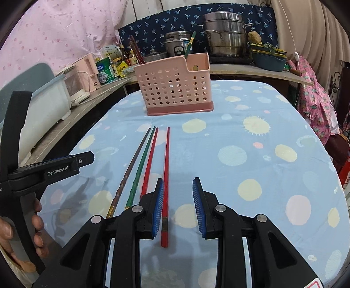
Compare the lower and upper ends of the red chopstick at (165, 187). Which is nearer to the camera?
Lower

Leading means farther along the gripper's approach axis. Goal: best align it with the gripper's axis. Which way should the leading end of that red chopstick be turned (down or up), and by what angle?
Turn it down by 28 deg

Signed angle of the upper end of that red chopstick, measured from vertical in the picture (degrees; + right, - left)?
2

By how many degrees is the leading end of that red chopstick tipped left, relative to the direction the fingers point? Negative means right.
2

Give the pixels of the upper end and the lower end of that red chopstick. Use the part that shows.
(168, 126) and (164, 247)

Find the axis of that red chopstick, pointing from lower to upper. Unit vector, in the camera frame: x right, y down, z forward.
(-0.01, -0.65, 0.76)

